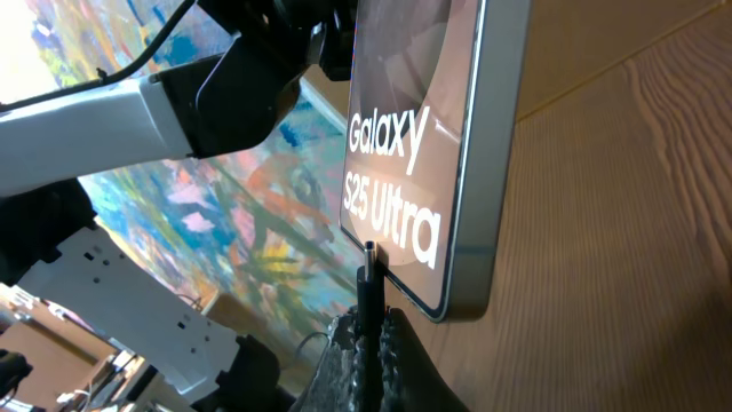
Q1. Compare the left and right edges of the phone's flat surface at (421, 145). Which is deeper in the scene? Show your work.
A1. Normal (right, down, forward): (-0.96, -0.06, -0.29)
Result: Left.

